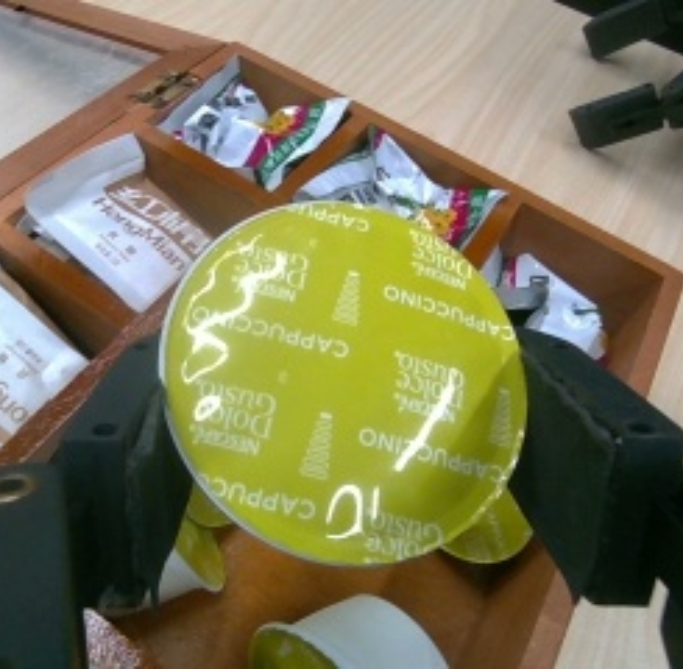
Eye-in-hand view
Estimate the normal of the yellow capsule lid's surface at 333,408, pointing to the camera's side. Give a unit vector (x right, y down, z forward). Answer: [0.20, -0.27, -0.94]
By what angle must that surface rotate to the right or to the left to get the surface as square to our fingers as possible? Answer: turn it 8 degrees left
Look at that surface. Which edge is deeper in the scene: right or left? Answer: right
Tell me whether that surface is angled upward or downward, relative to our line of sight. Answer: up
